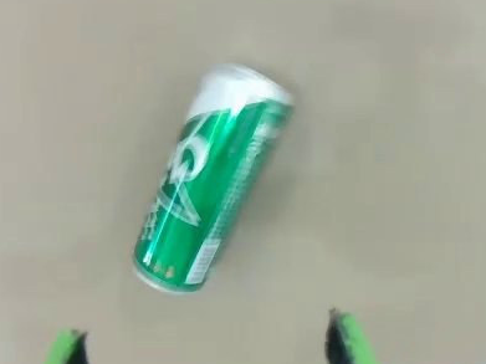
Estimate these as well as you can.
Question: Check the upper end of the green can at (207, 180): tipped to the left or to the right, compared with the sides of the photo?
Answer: to the right

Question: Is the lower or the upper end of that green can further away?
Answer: the lower end

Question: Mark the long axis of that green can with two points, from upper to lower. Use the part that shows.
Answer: (254, 71) and (160, 289)

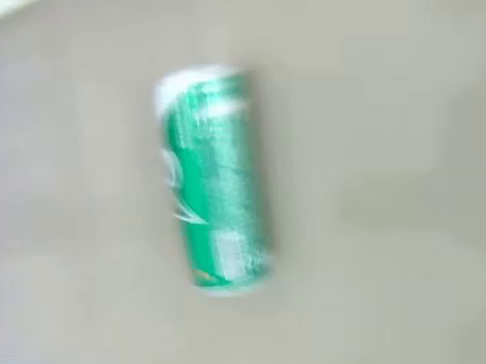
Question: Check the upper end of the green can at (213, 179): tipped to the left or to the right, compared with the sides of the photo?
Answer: to the left

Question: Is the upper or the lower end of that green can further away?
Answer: the lower end

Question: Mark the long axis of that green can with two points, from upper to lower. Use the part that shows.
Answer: (193, 67) and (237, 290)

